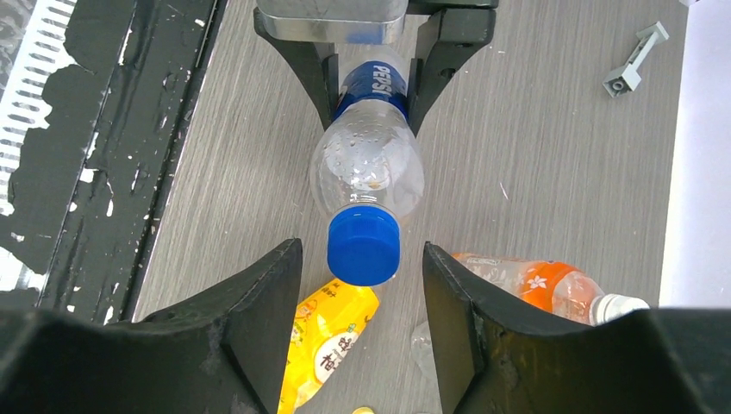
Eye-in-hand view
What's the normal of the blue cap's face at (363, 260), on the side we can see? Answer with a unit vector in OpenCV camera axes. [0.04, 0.47, -0.88]
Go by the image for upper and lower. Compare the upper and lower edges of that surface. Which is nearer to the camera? the upper edge
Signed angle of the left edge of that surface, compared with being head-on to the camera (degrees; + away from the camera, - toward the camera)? -3
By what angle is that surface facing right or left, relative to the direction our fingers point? right by 3°
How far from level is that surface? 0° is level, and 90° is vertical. 36°
